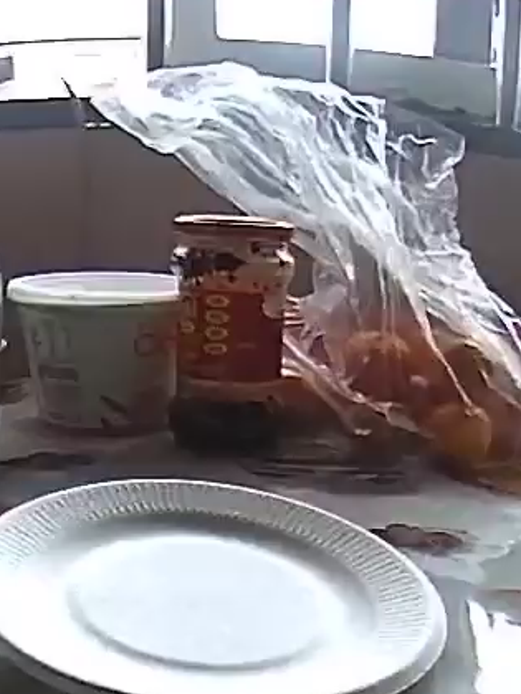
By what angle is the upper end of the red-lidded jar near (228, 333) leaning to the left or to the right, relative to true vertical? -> 2 degrees to the right
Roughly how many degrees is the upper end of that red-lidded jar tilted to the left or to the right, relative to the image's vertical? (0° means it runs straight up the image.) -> 4 degrees to the right
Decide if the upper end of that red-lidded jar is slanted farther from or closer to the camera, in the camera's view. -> Closer to the camera
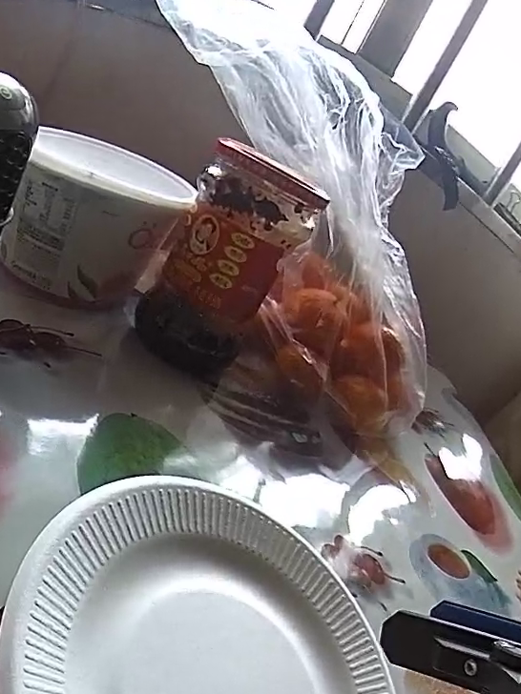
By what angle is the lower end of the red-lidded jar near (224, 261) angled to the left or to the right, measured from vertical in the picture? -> 29 degrees to the left
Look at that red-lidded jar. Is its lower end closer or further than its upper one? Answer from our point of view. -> Further
